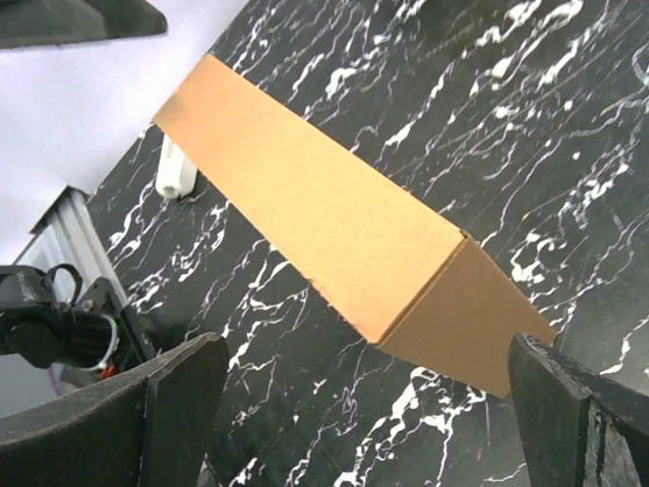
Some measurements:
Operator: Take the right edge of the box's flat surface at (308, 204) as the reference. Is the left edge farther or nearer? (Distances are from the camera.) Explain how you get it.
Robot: Normal (right, down, forward): (-0.54, -0.40, -0.74)
Result: farther
